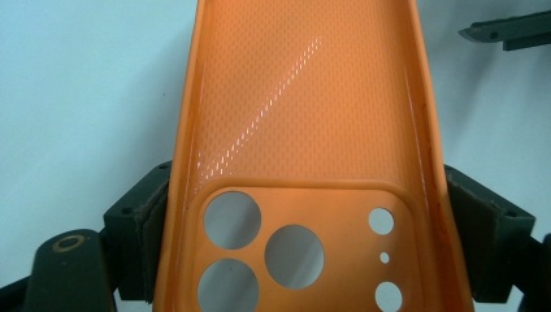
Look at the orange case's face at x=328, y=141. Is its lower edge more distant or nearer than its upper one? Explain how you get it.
Normal (right, down, forward): x=0.04, y=-0.36, z=-0.93
Result: Nearer
